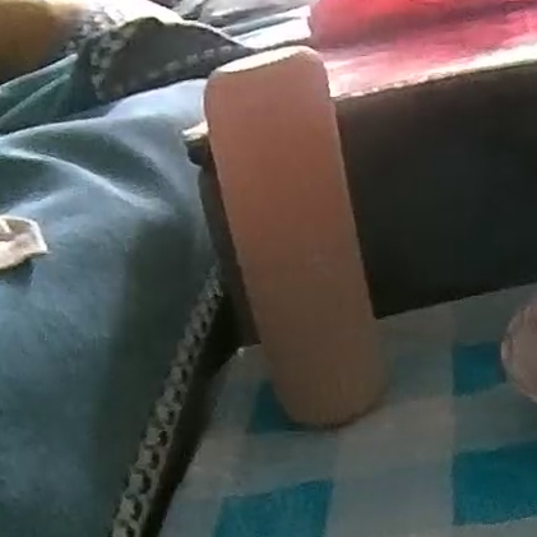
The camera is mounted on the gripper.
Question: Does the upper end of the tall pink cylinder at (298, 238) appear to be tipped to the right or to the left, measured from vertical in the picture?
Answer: to the left

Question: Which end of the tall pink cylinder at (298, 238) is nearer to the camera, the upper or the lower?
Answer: the upper end

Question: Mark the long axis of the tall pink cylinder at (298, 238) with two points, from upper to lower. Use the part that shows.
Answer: (264, 52) and (341, 426)

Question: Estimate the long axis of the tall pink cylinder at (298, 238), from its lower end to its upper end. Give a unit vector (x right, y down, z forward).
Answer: x=-0.24, y=-0.92, z=-0.30

